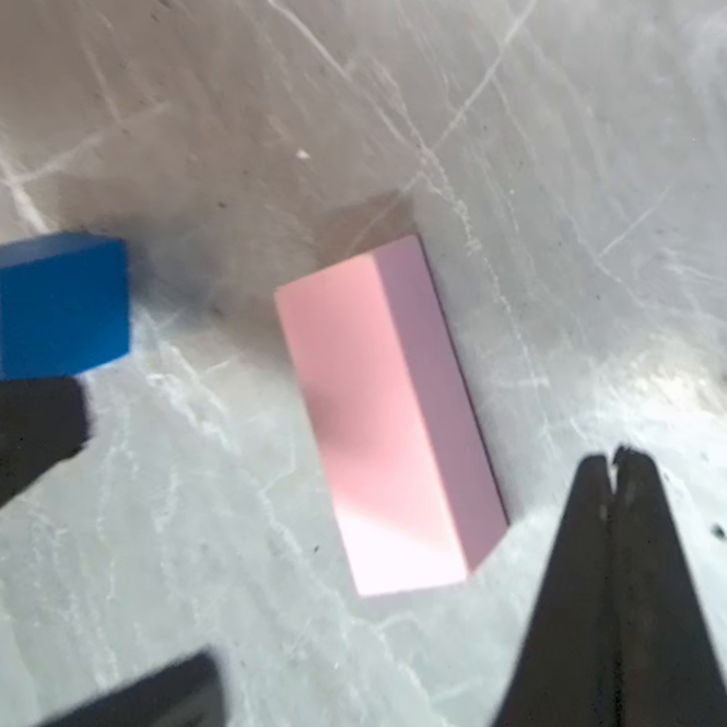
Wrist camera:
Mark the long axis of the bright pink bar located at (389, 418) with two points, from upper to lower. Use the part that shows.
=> (348, 259) and (436, 596)
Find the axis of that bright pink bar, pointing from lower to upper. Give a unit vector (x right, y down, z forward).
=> [-0.31, -0.94, -0.14]
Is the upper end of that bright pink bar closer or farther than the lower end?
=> closer
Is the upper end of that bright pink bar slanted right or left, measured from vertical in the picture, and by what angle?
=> left by 15 degrees
